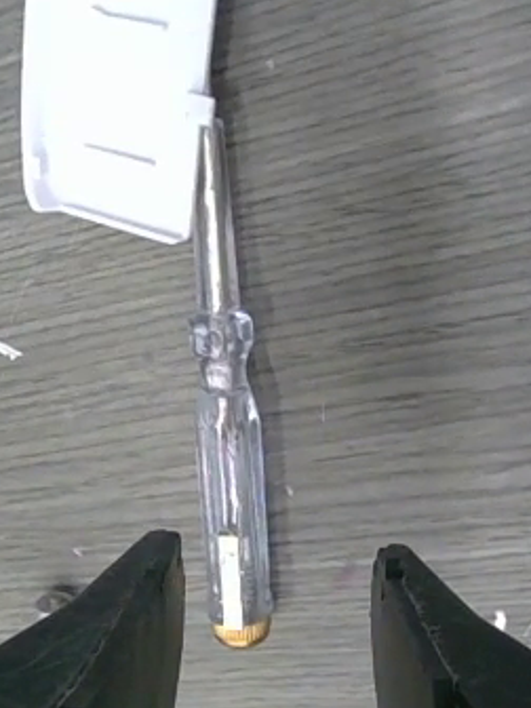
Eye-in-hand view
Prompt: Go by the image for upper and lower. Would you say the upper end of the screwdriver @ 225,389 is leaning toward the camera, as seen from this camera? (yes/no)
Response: yes

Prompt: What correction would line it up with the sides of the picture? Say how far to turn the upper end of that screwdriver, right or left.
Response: turn it 4° right

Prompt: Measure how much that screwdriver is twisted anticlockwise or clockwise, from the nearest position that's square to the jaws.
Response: 4° anticlockwise

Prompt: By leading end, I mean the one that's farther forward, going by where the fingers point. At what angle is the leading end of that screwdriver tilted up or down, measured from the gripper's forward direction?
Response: 57° up

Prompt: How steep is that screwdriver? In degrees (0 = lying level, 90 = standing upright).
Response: 6°

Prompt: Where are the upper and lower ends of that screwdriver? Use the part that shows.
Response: 206,119 and 244,647

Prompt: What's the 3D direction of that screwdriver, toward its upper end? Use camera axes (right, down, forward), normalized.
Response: x=-0.05, y=-0.98, z=-0.19

